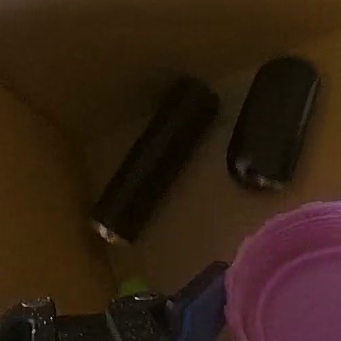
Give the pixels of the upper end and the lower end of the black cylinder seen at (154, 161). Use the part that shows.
(205, 82) and (107, 242)
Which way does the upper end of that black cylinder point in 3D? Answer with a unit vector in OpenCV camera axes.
(0.52, -0.84, 0.17)
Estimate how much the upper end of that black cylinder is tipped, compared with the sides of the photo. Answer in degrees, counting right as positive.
31
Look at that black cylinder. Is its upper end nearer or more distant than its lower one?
more distant
